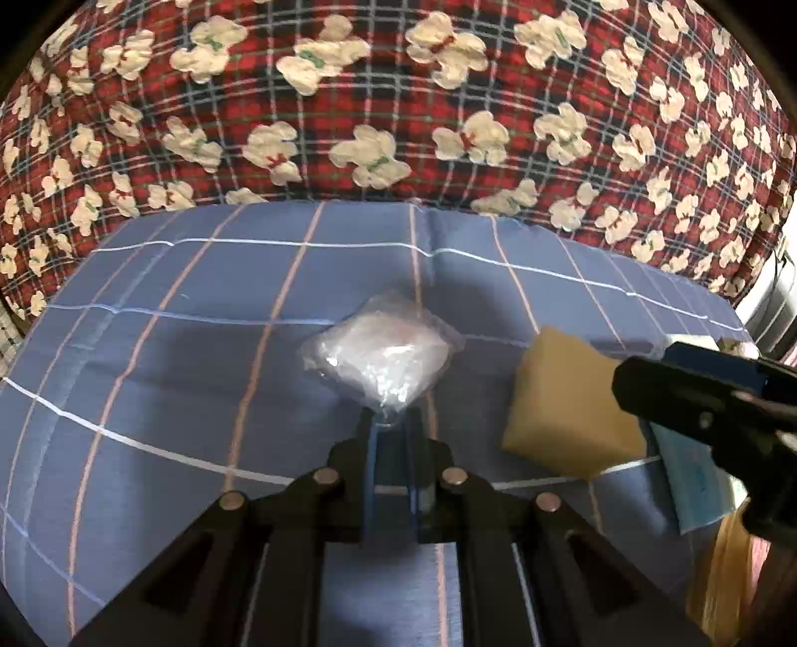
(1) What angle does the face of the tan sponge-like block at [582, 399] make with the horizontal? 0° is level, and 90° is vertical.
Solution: 6 degrees
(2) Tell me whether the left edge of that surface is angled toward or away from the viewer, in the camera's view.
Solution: Toward the viewer
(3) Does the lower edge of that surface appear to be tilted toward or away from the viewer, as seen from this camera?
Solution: Toward the viewer
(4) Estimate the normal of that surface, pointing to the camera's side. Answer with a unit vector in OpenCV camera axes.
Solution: (0.08, -0.65, -0.76)
